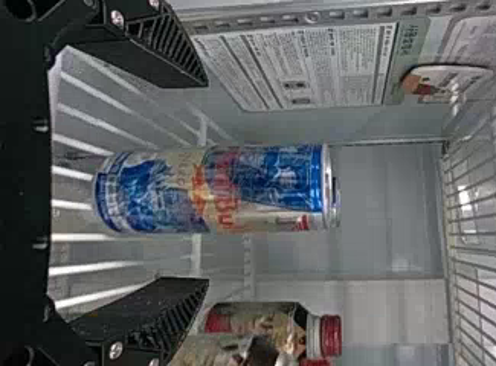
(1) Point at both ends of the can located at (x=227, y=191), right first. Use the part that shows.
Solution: (x=338, y=191) and (x=93, y=192)
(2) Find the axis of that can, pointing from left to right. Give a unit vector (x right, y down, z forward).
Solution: (0.95, -0.01, -0.30)
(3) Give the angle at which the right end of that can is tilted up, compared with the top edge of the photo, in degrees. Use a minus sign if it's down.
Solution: 0
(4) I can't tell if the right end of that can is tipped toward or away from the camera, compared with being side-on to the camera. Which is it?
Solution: Toward.
